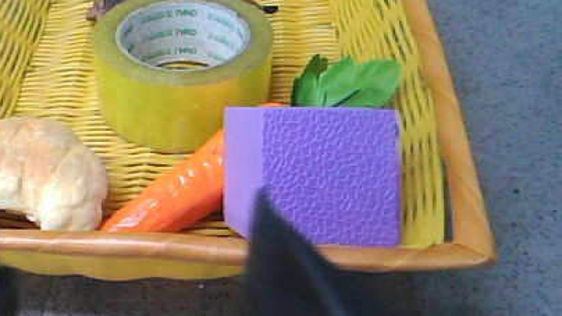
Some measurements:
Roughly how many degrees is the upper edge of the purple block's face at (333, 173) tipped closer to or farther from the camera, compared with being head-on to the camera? 5 degrees closer to the camera.
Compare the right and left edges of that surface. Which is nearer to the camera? The left edge.
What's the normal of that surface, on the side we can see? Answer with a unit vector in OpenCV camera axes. x=0.31, y=0.06, z=-0.95
